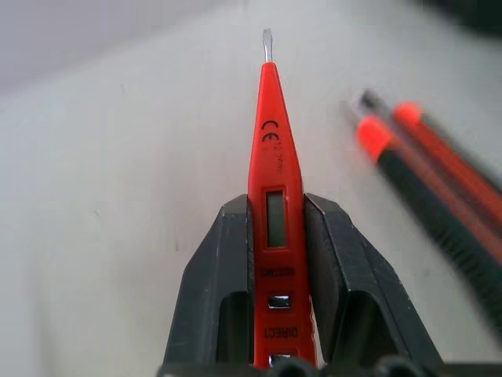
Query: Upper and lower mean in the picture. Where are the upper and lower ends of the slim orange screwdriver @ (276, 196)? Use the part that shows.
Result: (267, 30) and (284, 366)
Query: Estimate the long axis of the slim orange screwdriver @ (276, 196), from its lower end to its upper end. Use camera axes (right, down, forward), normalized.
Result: (-0.02, -0.94, 0.35)
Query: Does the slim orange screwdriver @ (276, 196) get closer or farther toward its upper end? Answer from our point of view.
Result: farther
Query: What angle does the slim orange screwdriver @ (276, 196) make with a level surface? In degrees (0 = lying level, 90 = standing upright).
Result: 10 degrees
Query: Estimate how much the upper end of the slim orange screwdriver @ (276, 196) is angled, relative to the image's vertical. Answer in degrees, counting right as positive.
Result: -3
